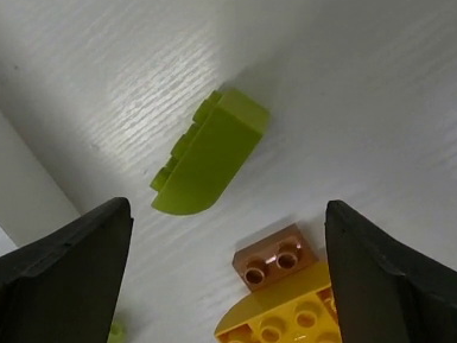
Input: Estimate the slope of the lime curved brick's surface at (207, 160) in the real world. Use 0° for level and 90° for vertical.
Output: 5 deg
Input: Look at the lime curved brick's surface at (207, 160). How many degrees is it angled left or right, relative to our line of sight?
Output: 8 deg left
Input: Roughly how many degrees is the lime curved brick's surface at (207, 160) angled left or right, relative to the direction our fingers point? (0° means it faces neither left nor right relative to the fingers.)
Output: 3 deg left
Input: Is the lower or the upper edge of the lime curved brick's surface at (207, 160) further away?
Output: the lower edge
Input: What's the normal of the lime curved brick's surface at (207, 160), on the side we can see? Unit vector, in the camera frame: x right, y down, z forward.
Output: x=-0.08, y=0.40, z=-0.91
